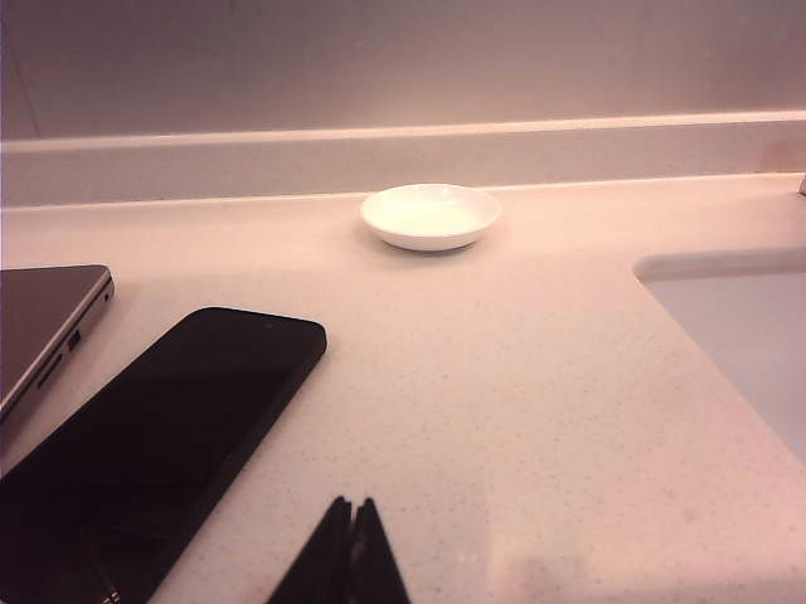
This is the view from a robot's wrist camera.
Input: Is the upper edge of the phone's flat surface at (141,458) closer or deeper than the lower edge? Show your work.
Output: Normal (right, down, forward): [0.00, -0.86, -0.51]
Result: deeper
